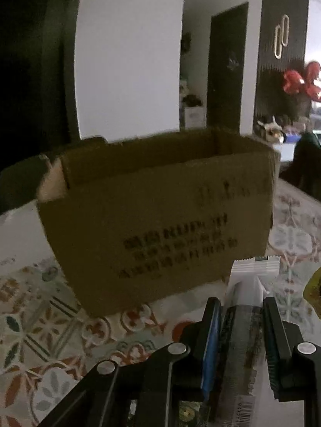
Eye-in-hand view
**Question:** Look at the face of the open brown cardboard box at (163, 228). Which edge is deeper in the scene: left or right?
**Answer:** The right edge

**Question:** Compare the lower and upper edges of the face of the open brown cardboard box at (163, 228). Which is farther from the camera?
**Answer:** The lower edge

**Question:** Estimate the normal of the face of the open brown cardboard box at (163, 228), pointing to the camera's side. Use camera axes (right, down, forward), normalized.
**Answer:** x=0.23, y=0.48, z=-0.85

